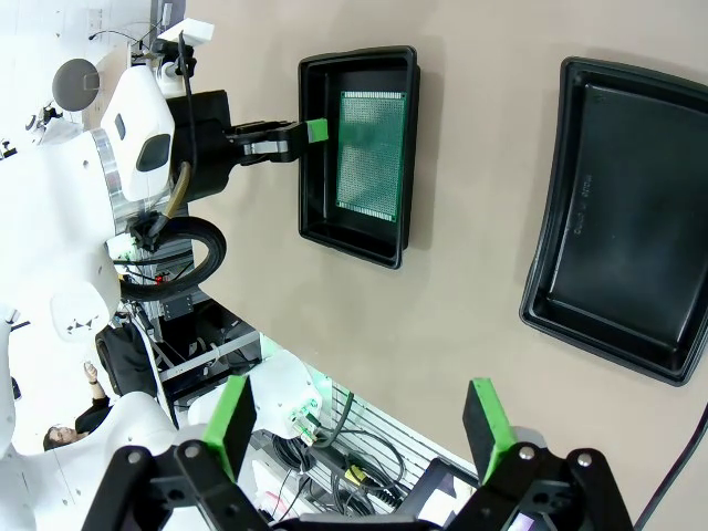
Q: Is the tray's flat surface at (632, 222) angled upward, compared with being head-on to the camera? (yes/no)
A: No
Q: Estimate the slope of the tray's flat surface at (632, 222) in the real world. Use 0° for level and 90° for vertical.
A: 2°
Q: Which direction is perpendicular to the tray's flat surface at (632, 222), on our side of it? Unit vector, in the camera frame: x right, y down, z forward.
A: x=-0.66, y=0.25, z=-0.71
